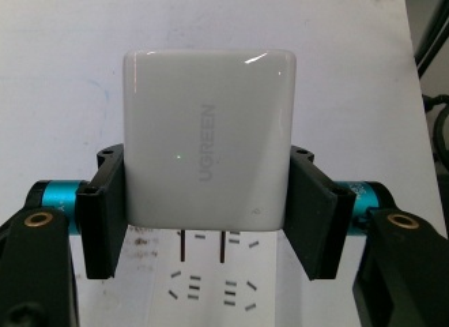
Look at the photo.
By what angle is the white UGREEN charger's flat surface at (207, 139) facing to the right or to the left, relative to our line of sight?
To the right by 2°.
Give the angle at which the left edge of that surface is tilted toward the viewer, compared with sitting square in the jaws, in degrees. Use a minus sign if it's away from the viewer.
-4
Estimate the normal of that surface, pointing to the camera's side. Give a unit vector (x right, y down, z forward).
x=0.09, y=0.17, z=-0.98
